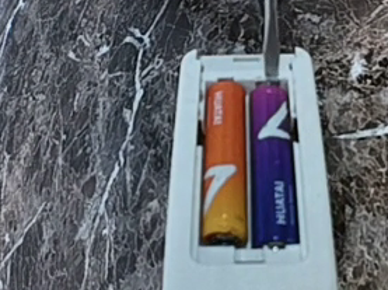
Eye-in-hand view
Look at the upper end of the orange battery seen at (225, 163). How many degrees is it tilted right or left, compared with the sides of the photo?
1° right.
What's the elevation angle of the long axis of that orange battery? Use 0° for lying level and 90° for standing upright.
13°.
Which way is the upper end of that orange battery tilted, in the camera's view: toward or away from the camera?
Away.
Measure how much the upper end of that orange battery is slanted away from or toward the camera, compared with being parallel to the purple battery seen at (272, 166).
1° away.
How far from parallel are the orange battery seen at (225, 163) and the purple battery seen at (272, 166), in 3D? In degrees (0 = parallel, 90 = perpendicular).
1°.
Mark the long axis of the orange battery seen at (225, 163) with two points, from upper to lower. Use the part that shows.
(227, 81) and (224, 245)
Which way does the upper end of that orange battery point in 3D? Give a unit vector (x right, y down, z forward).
[0.05, -0.82, 0.57]
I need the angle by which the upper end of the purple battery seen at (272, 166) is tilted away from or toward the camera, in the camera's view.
32° away.
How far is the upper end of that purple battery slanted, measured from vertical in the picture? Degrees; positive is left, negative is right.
3
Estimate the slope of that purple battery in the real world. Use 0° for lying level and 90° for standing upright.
13°.
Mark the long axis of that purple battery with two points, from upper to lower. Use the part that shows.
(268, 84) and (275, 247)
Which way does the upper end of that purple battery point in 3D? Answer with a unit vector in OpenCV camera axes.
[0.05, -0.83, 0.56]
